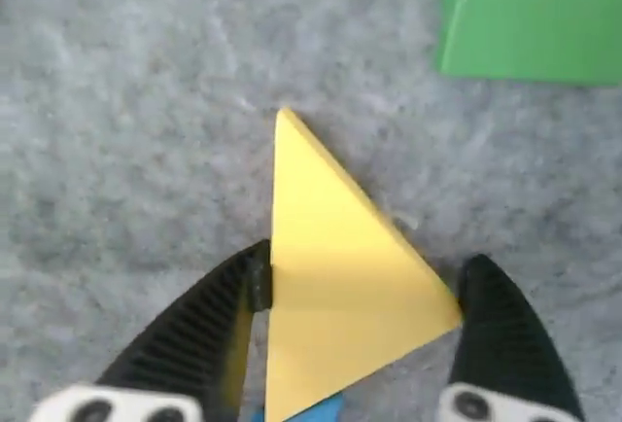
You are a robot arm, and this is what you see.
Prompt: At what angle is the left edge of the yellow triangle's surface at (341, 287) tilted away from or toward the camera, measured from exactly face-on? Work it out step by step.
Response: Normal (right, down, forward): [-0.12, 0.47, -0.88]
Result: 4 degrees away

